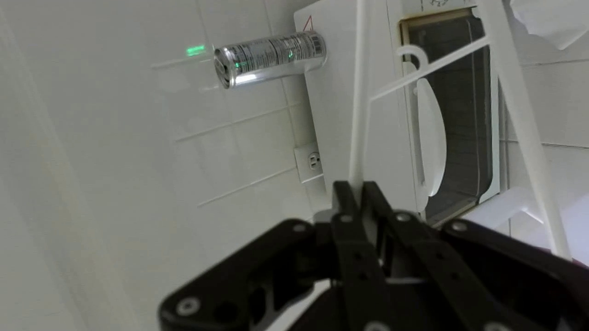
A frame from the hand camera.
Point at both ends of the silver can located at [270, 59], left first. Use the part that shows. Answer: [216, 70] and [325, 47]
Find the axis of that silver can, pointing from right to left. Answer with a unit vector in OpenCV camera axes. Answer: (-0.85, 0.32, -0.41)
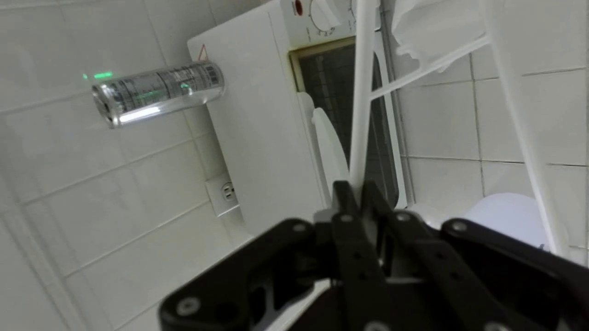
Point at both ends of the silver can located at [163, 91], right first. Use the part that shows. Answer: [222, 76] and [97, 108]
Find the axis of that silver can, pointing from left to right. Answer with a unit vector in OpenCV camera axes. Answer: (0.72, -0.37, 0.58)
